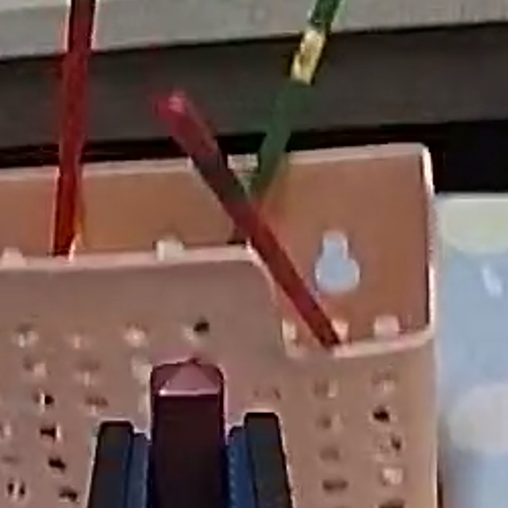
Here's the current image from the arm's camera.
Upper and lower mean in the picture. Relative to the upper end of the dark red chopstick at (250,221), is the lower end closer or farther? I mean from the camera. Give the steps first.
Ends: lower (335,347); upper (165,95)
Axis, upper to lower (right, down, forward): (0.36, 0.52, 0.78)
Result: farther

